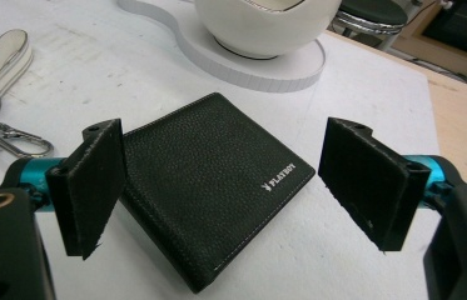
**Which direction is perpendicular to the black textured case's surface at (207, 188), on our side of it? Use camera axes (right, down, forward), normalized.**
[0.27, -0.65, -0.71]

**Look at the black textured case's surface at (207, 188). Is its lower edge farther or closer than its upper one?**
closer

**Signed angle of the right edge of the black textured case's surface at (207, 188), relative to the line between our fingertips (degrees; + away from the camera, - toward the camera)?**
10

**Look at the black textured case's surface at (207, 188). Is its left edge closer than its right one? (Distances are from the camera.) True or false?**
true

